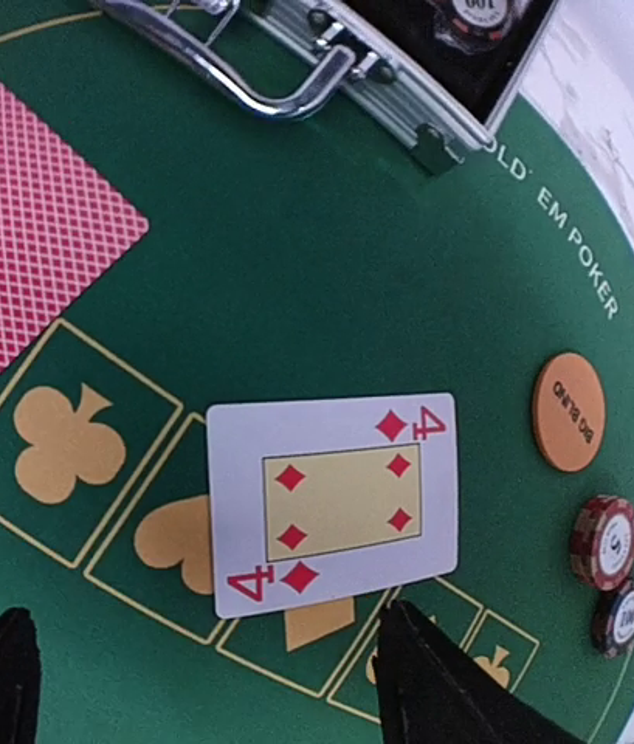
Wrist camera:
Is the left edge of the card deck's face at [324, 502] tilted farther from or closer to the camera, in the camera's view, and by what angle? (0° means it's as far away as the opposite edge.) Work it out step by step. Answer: Normal (right, down, forward): x=0.43, y=-0.10, z=-0.90
Result: 27 degrees closer
